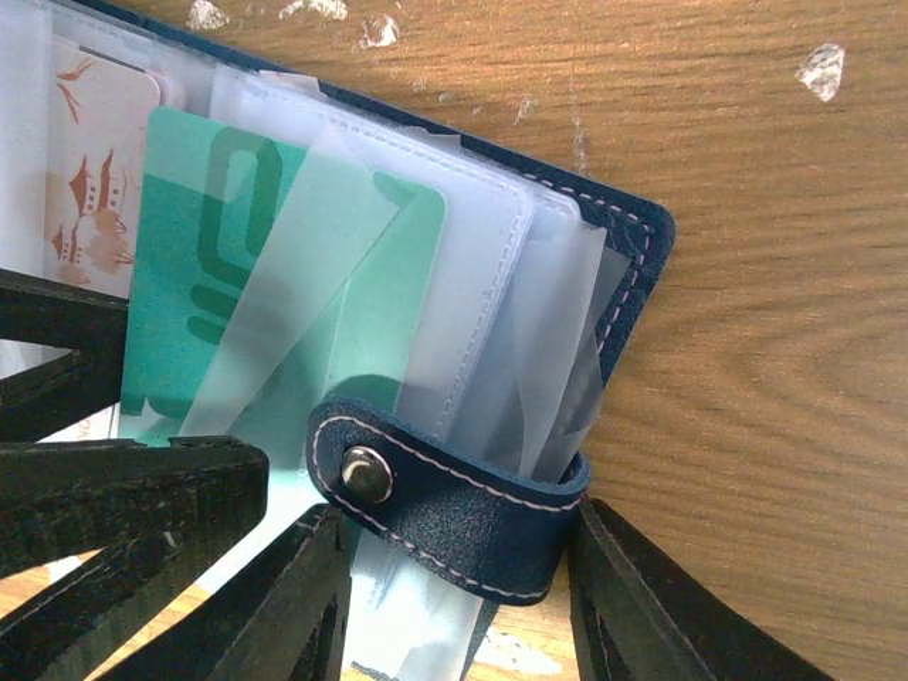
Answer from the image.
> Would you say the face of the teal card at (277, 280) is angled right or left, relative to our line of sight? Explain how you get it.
Normal (right, down, forward): [-0.28, 0.22, -0.94]
Result: Left.
